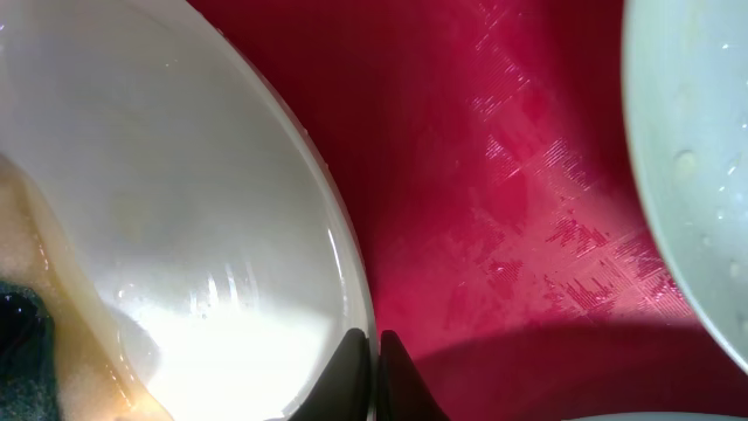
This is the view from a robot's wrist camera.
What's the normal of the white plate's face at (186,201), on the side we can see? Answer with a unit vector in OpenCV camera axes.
x=-0.23, y=0.35, z=-0.91
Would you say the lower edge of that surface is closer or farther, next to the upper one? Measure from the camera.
farther
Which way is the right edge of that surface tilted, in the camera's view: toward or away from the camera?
toward the camera
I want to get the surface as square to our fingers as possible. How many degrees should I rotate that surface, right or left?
turn it right by 13 deg
